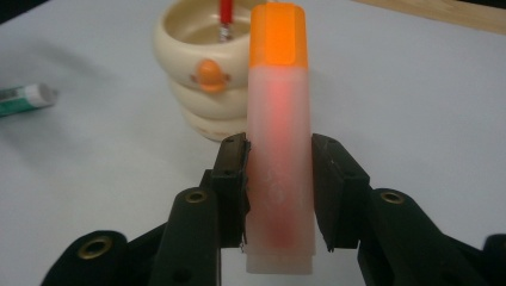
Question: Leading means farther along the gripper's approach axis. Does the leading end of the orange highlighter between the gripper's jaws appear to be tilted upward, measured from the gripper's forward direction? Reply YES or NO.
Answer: YES

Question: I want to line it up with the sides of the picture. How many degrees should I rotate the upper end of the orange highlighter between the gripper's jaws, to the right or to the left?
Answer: turn it right by 2 deg

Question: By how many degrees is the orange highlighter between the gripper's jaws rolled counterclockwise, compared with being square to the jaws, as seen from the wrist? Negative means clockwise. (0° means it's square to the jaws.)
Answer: 1

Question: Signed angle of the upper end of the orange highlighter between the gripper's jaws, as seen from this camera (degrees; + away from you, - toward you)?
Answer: 13

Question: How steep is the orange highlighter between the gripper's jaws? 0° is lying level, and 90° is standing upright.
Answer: 24 deg

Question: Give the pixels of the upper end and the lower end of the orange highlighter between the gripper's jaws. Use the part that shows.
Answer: (274, 2) and (283, 273)

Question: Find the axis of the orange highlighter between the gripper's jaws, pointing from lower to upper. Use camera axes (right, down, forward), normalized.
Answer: (-0.02, -0.99, 0.17)

